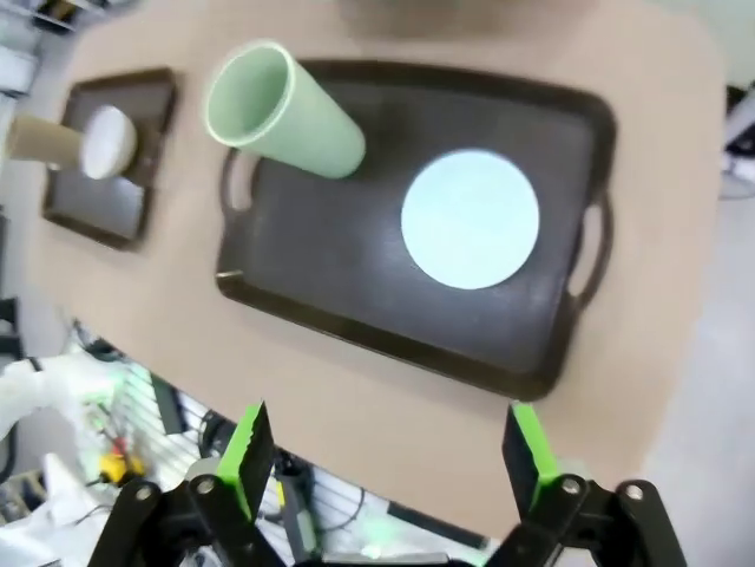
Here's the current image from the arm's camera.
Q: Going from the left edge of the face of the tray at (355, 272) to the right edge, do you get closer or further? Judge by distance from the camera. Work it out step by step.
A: Normal (right, down, forward): [-0.37, 0.01, -0.93]
Result: Closer.
